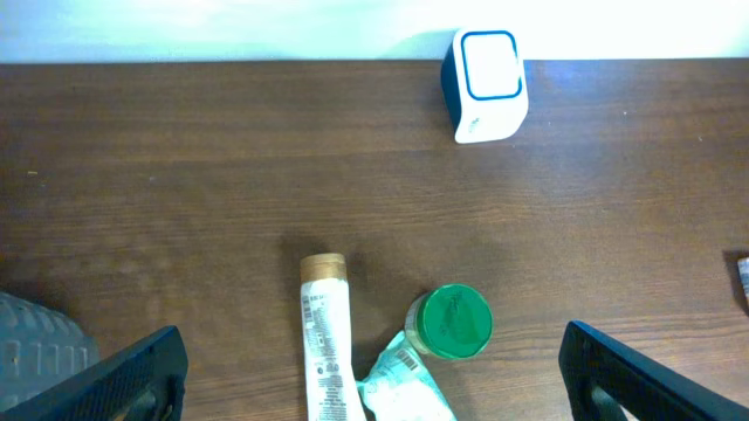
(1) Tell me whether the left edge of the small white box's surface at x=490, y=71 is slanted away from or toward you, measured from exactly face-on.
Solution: Toward.
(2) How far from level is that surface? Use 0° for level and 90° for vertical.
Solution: 17°.
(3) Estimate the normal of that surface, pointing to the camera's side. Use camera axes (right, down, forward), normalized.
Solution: x=0.13, y=-0.06, z=-0.99
